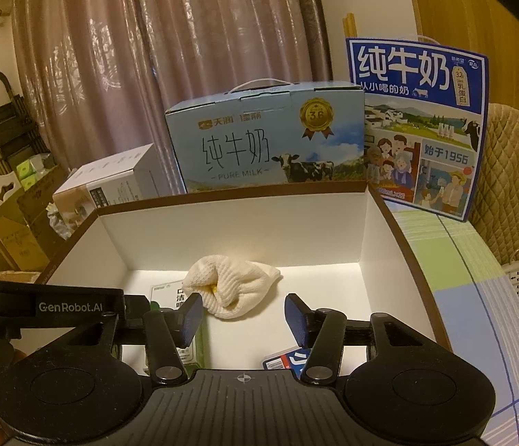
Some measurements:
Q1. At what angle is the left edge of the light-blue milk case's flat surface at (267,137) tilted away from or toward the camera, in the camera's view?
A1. Toward the camera by 4°

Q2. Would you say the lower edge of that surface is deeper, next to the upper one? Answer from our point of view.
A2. Yes

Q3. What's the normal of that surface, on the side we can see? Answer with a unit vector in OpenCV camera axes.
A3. [0.04, 0.57, -0.82]

